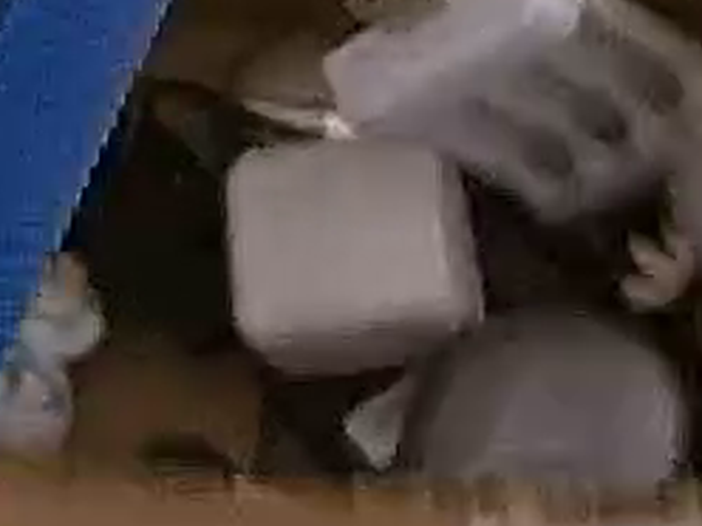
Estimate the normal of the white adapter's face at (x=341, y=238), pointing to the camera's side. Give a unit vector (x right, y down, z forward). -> (-0.18, -0.32, -0.93)
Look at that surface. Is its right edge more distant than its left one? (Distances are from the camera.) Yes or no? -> No.
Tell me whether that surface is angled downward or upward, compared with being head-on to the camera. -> Up.
